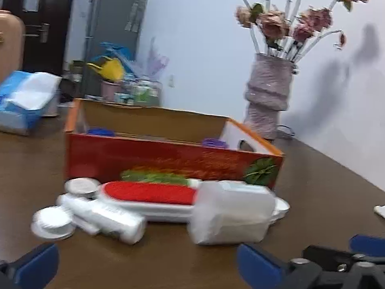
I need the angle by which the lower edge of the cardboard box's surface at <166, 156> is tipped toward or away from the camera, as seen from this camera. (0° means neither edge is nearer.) 25 degrees away from the camera
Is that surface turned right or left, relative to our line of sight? Right
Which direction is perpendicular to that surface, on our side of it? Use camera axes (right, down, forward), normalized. (0.28, 0.37, -0.89)
